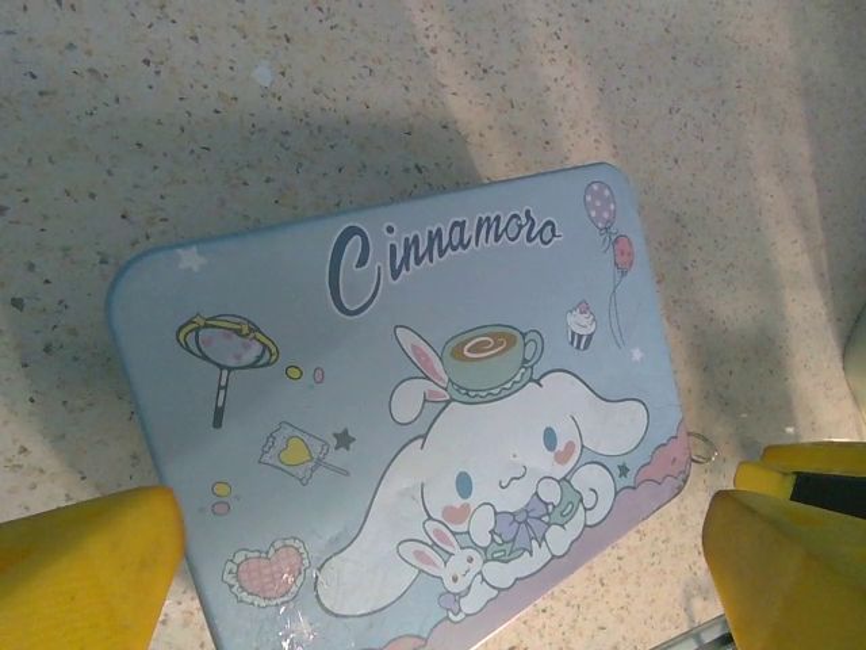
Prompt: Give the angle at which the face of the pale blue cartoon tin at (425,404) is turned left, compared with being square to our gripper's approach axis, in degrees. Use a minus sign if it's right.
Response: -35

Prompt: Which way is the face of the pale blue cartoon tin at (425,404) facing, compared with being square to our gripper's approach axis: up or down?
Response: Up.

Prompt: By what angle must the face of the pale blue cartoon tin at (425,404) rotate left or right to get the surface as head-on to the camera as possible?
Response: Turn it left by 30°.

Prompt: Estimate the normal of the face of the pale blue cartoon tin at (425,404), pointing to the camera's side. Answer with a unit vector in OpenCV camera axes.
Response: [0.51, -0.03, -0.86]

